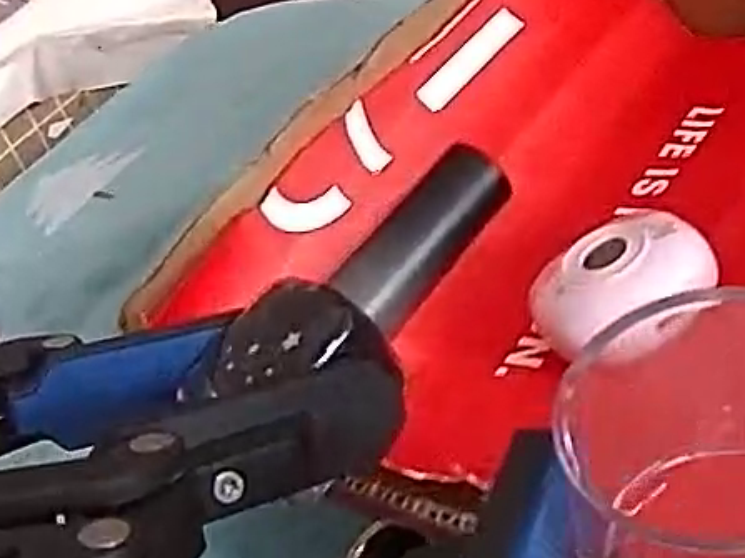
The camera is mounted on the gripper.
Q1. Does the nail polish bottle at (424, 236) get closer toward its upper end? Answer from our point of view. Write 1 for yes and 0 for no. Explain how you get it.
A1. Ends: upper (492, 159); lower (356, 314)
Axis, lower to upper (right, down, forward): (0.64, -0.71, 0.29)
Result: 0

